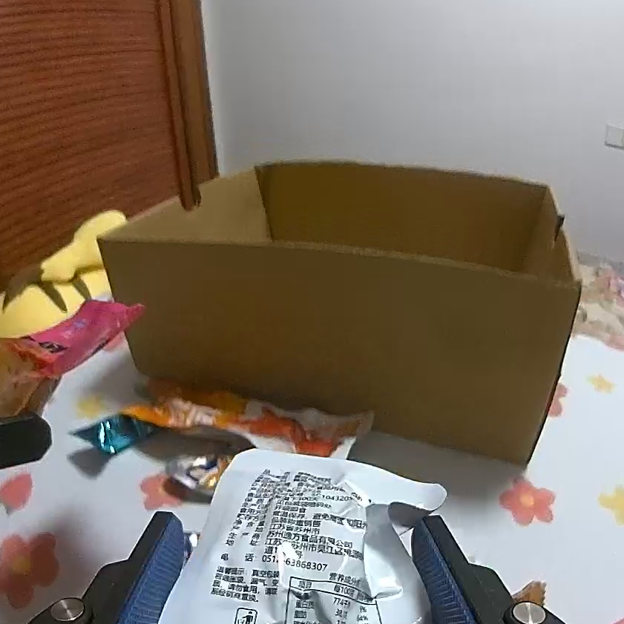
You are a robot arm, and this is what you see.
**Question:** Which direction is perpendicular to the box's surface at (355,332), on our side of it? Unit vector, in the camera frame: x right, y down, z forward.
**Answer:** [-0.39, 0.49, -0.78]

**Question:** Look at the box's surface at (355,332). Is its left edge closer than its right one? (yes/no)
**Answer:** no

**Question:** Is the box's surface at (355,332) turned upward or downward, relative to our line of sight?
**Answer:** downward

